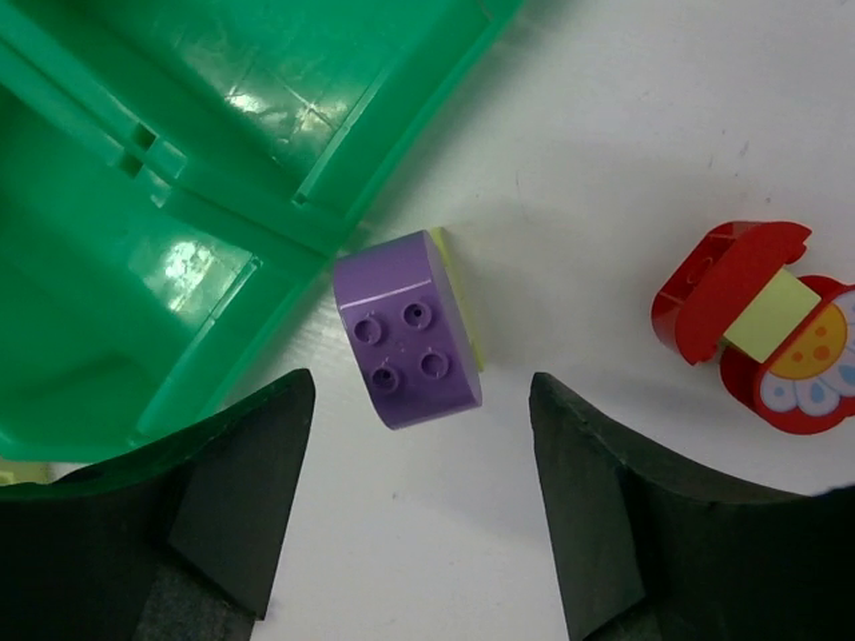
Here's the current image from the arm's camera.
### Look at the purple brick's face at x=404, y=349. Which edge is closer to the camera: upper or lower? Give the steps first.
Normal (right, down, forward): x=-0.06, y=0.23, z=-0.97
Result: The upper edge.

